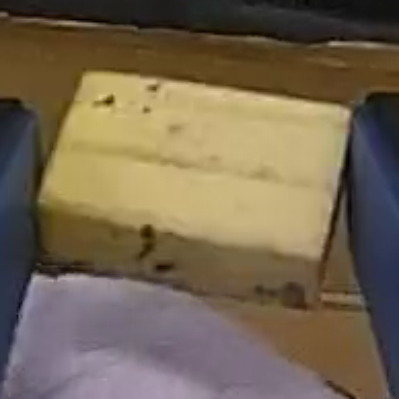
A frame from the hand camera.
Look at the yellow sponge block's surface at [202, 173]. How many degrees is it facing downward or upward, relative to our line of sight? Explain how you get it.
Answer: Normal (right, down, forward): [0.05, -0.61, -0.79]
Result: up by 39°
